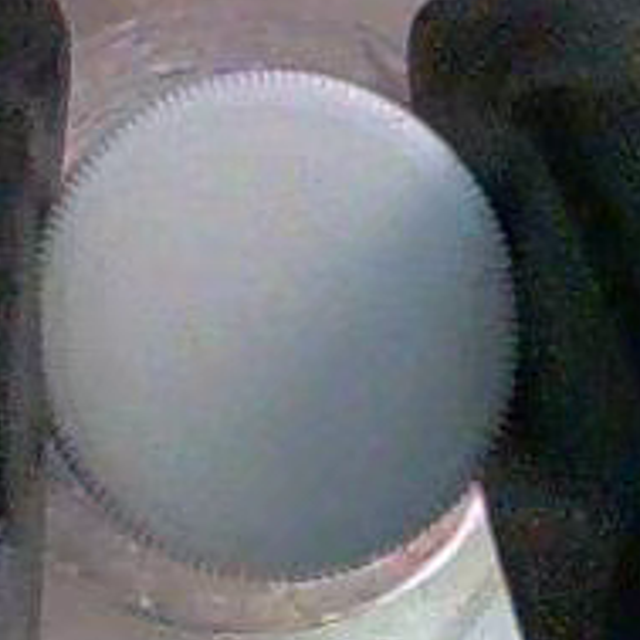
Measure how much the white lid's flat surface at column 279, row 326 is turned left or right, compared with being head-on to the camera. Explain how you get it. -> Normal (right, down, forward): (0.10, 0.00, -0.99)
Result: 4 degrees right
